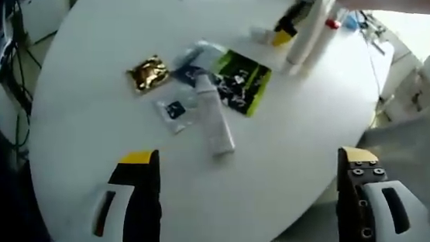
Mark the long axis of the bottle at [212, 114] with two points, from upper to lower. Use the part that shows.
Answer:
[203, 73] and [223, 154]
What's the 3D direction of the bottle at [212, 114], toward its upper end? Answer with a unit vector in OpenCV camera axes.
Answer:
[-0.23, -0.89, 0.39]
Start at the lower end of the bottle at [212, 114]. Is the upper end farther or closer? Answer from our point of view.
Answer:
Farther.
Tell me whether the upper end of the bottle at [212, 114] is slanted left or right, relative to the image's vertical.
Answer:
Left.
